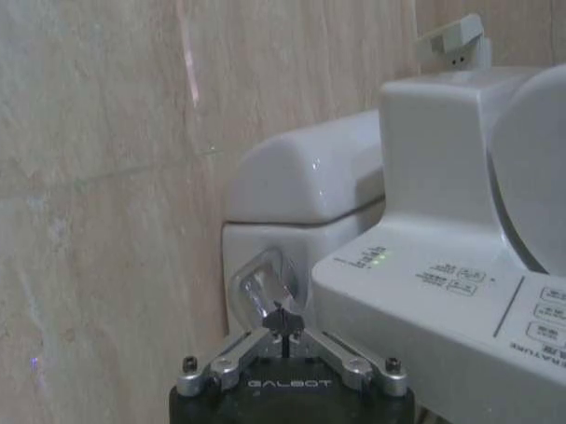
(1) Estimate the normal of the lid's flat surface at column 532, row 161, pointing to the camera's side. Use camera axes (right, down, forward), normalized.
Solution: (-0.67, 0.20, -0.71)
